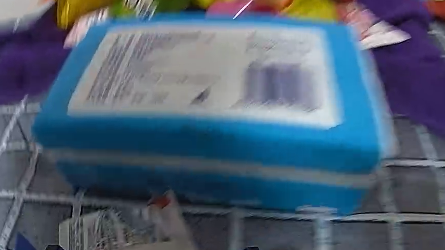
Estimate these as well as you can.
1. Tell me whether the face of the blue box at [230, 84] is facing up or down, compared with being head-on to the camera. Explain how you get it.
Normal (right, down, forward): (-0.04, -0.61, -0.79)
Result: Up
